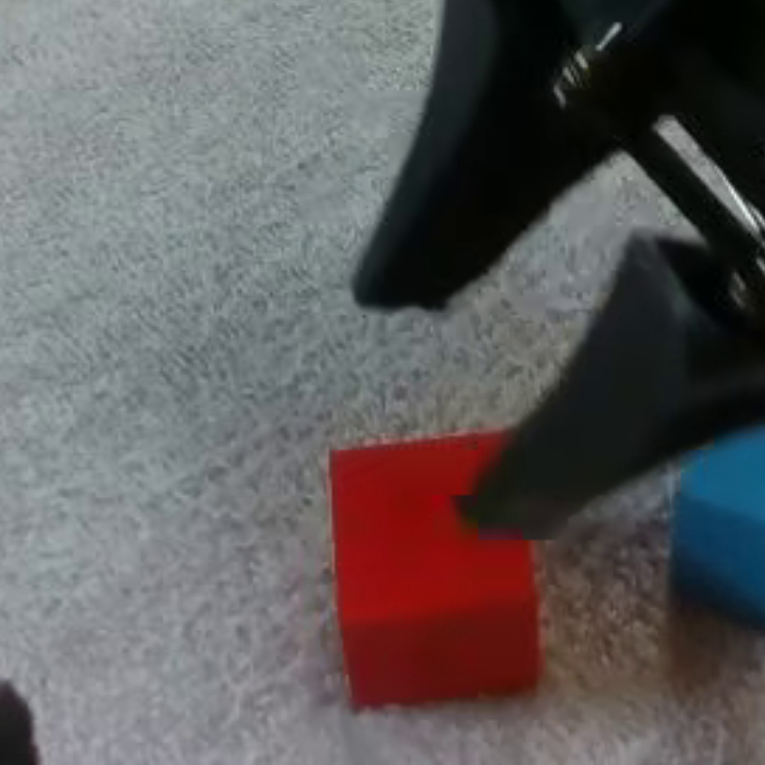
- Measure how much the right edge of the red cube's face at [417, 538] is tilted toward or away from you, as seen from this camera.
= 6 degrees toward
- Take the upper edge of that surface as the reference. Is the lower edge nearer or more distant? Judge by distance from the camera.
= nearer
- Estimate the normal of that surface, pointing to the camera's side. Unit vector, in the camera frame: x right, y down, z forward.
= [-0.11, -0.53, -0.84]
